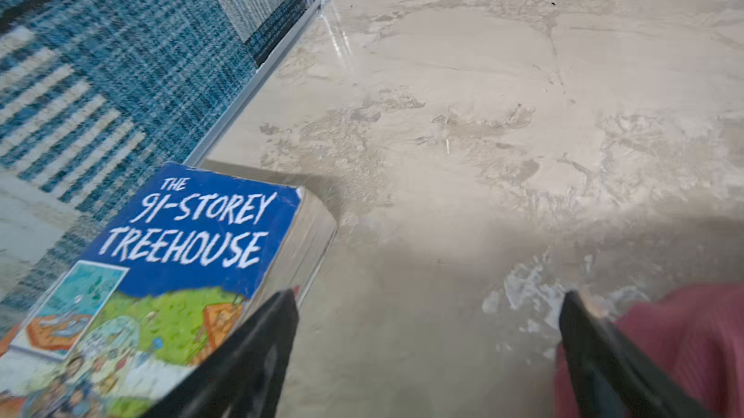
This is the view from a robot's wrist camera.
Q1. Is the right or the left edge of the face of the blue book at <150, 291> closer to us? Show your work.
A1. Normal (right, down, forward): x=-0.35, y=-0.49, z=-0.80
Result: the right edge

